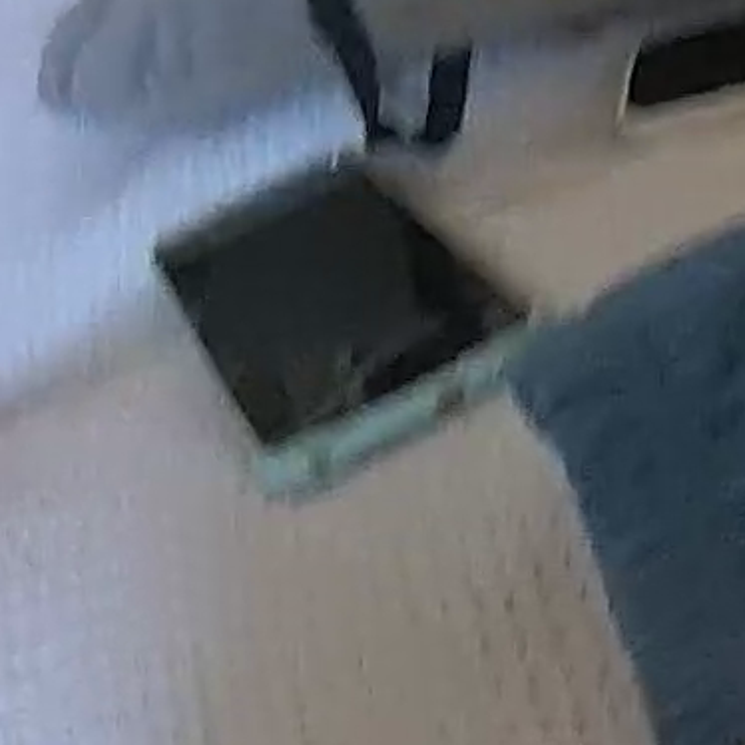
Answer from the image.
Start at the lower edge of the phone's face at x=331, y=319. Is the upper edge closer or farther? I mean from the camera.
Farther.
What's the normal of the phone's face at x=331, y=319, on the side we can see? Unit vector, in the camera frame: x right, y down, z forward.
[-0.37, -0.75, -0.54]
